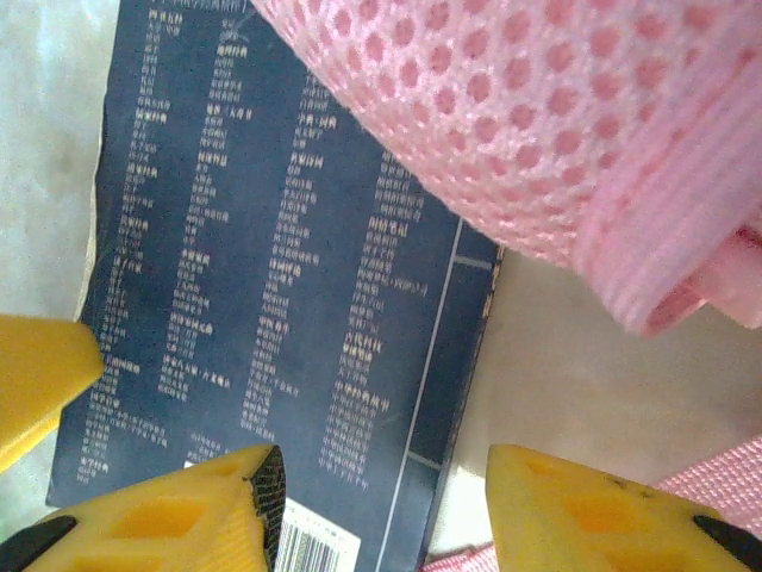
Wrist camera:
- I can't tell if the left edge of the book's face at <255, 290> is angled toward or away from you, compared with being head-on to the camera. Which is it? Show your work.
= Normal (right, down, forward): x=-0.34, y=0.03, z=-0.94
Result: Away from me
